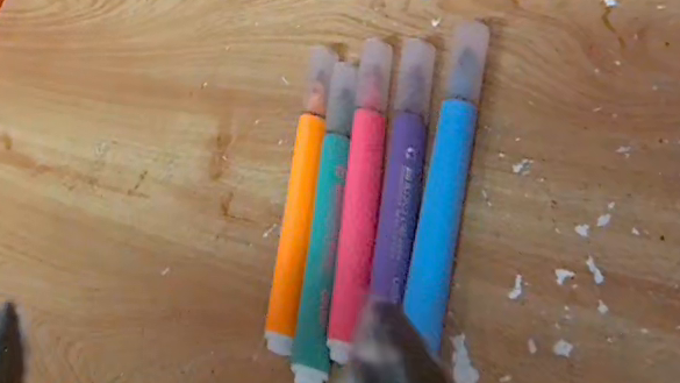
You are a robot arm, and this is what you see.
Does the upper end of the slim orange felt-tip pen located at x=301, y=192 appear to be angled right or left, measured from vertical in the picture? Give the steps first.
Ends: upper x=323, y=46; lower x=277, y=353
Result: right
